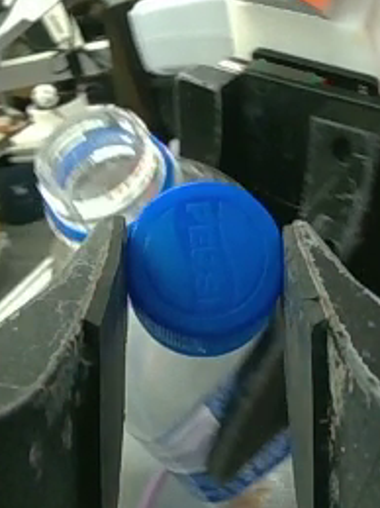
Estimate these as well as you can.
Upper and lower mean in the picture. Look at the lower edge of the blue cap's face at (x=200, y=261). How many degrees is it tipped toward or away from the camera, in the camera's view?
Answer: toward the camera by 12 degrees
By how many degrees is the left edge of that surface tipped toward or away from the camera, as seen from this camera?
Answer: toward the camera by 4 degrees
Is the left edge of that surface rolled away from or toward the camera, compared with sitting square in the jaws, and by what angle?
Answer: toward the camera by 5 degrees
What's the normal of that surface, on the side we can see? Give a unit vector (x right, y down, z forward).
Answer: [0.06, -0.21, -0.98]
